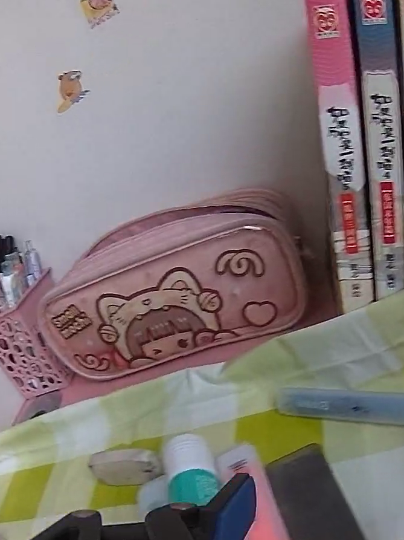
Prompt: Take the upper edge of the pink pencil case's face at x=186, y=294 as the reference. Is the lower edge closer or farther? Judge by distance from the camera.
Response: Farther.

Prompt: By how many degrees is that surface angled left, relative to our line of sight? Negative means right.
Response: 10

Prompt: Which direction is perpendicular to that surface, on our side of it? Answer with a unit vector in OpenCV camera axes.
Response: (-0.13, 0.37, -0.92)

